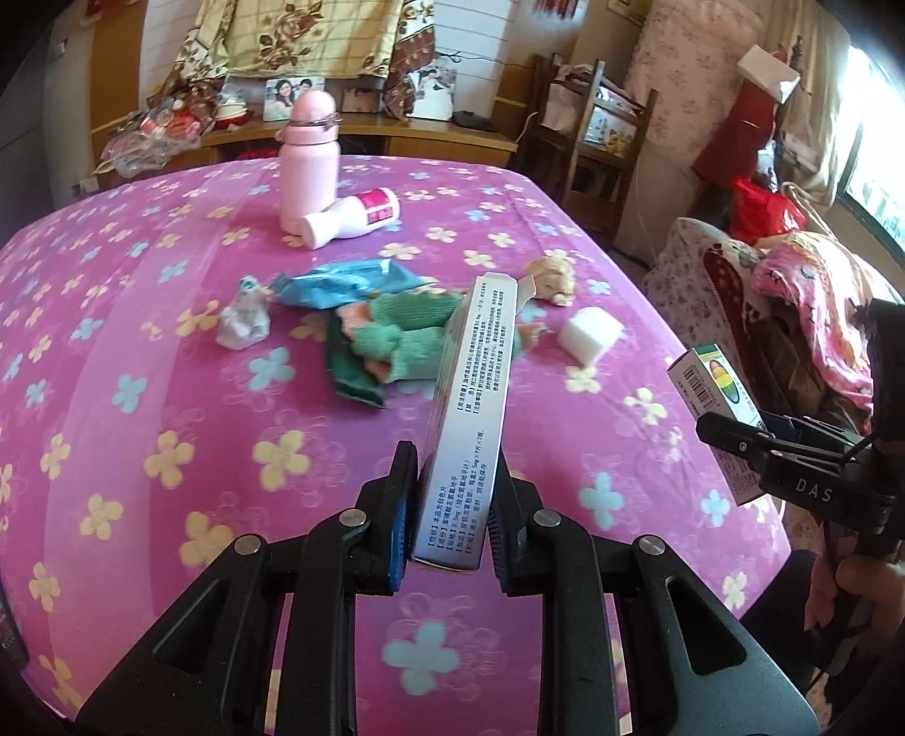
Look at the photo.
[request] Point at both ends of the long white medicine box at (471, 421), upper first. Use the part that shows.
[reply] (492, 270) and (446, 569)
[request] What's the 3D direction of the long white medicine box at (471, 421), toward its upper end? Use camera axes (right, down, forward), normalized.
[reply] [0.16, -0.81, 0.56]
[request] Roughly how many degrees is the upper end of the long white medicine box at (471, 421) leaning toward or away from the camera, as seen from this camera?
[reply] Away by 32 degrees
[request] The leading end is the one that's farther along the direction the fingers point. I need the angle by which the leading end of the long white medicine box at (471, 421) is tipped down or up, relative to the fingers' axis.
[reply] Up by 41 degrees
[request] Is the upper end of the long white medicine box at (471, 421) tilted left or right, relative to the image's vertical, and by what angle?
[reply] Right by 9 degrees
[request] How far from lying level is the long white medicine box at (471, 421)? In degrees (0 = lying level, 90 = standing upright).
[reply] 9 degrees
